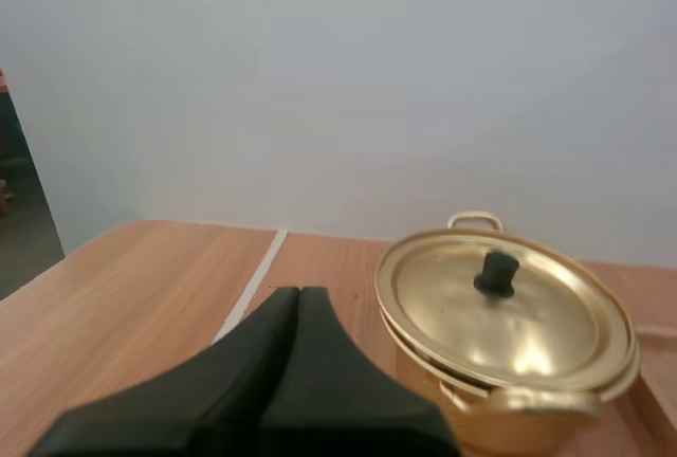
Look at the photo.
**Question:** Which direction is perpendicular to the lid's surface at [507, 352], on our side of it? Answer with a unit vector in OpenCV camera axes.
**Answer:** (0.04, -0.88, -0.48)

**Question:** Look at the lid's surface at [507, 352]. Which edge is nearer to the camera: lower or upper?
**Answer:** The lower edge.

